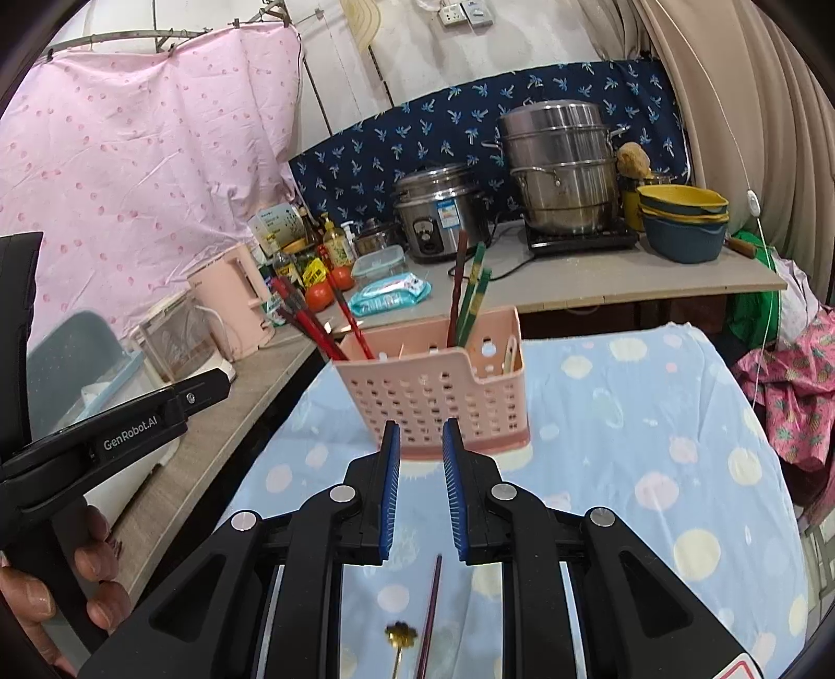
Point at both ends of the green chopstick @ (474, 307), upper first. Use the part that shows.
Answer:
(488, 267) and (460, 346)
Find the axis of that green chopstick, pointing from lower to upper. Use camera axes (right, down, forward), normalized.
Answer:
x=0.19, y=-0.77, z=-0.60
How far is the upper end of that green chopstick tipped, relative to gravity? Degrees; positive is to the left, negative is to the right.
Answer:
-27
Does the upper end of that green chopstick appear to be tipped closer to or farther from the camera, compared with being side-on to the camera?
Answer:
Closer to the camera
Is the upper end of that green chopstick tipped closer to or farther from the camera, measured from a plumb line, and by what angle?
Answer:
5 degrees closer to the camera
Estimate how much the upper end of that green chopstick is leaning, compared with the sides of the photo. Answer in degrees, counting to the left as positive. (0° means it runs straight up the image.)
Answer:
-19
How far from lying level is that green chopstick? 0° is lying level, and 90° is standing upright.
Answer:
63 degrees
